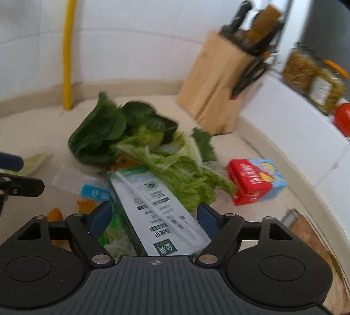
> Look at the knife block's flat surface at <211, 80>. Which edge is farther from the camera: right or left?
Left.
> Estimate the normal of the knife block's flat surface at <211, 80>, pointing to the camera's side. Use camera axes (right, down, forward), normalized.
[-0.82, 0.19, -0.54]
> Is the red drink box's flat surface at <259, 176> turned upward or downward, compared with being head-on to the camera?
Up.
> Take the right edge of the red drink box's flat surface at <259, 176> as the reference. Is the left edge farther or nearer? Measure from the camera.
Nearer.
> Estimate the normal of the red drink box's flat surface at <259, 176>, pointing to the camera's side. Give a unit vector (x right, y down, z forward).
[0.25, -0.70, -0.67]
